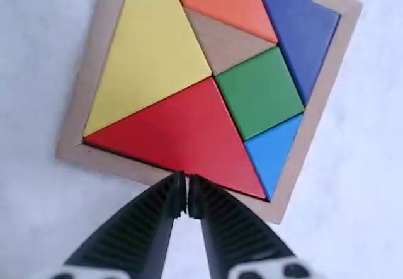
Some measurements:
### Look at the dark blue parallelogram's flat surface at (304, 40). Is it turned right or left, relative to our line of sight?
right

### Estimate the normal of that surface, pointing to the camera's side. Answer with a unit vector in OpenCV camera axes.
[0.08, 0.02, -1.00]

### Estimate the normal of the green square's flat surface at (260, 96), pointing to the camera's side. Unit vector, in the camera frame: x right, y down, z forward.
[0.06, 0.02, -1.00]

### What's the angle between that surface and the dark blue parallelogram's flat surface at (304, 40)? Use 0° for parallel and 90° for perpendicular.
1°

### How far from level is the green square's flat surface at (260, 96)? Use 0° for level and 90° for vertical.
1°

